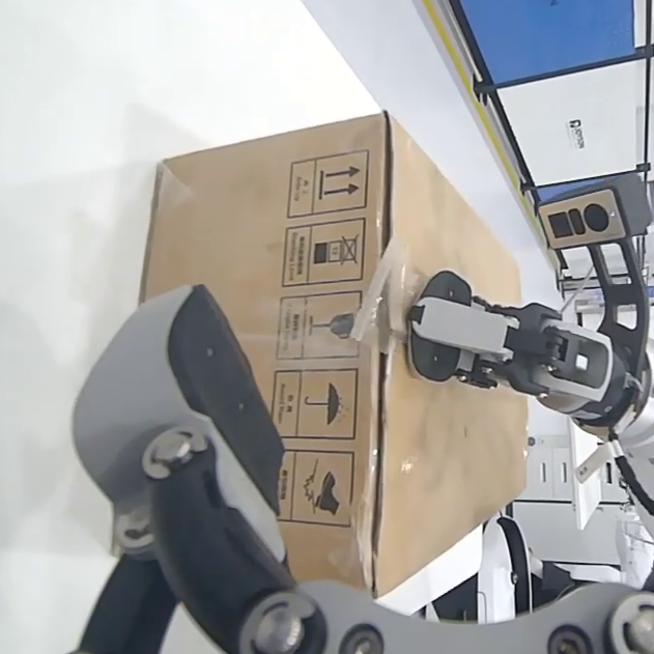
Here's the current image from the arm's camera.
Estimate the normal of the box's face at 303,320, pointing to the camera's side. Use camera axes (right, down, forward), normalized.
(-0.51, -0.19, -0.84)
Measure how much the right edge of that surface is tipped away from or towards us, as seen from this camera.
34 degrees towards.
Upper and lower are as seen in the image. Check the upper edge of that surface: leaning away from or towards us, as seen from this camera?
Away.
